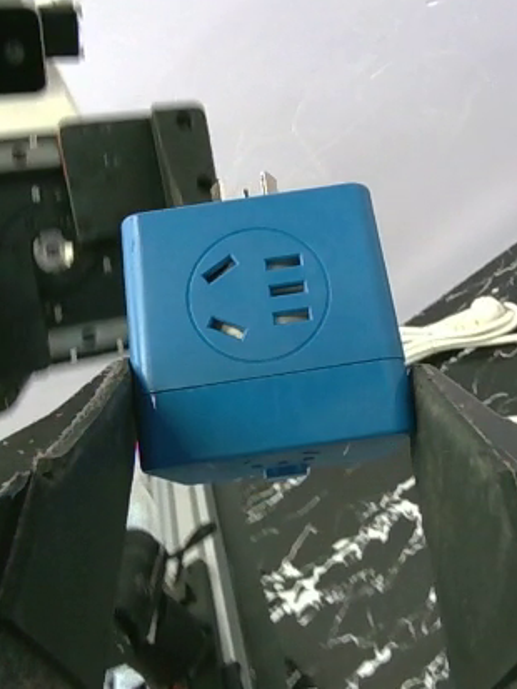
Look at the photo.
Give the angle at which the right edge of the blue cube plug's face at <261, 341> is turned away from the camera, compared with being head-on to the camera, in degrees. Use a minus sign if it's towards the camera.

-2

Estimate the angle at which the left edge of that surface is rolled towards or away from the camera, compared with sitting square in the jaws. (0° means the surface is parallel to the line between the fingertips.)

0°

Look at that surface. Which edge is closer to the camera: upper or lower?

the lower edge

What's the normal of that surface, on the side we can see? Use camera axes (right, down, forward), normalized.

(-0.04, -0.22, -0.97)

